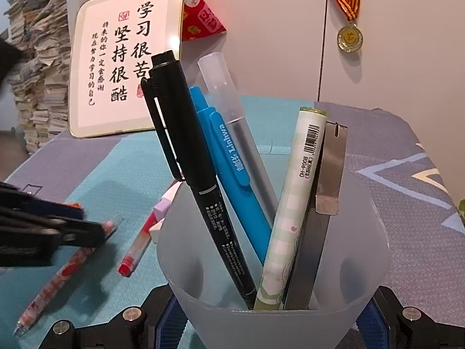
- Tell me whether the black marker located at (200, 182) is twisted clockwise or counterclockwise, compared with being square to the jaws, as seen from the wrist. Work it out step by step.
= Ends: lower (257, 306); upper (155, 55)
Axis, upper to lower (right, down, forward): (0.33, 0.90, 0.30)
Fingers: (0.14, -0.19, 0.97)
Result: counterclockwise
